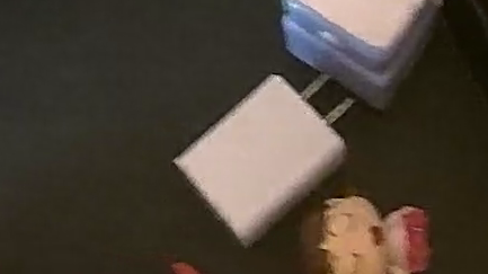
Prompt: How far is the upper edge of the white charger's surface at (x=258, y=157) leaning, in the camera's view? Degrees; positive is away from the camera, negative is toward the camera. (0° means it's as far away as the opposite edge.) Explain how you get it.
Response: Normal (right, down, forward): x=-0.08, y=-0.34, z=-0.93
Result: 19

